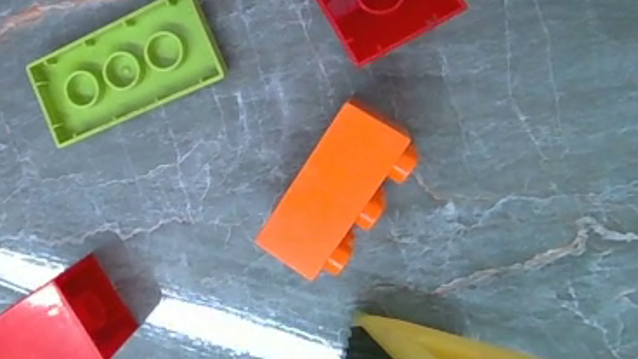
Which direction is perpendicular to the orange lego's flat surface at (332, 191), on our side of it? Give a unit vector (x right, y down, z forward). [-0.14, 0.14, -0.98]
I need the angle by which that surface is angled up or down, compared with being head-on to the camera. 9° down
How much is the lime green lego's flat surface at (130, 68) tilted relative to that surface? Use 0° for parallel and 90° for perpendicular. 3°
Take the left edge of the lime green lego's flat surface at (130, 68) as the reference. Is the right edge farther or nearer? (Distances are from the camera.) Nearer
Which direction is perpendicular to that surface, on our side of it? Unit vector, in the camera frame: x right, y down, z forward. [-0.10, 0.18, -0.98]
